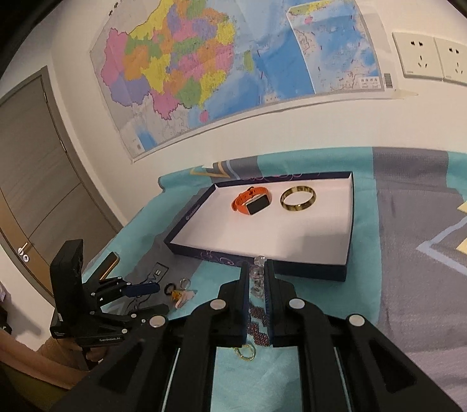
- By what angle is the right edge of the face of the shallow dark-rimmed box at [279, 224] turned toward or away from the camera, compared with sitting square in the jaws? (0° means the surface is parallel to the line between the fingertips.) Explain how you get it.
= Normal (right, down, forward): (-0.40, -0.76, -0.51)
Line between the fingertips: (0.99, 0.00, -0.11)
Result: Toward the camera by 20 deg
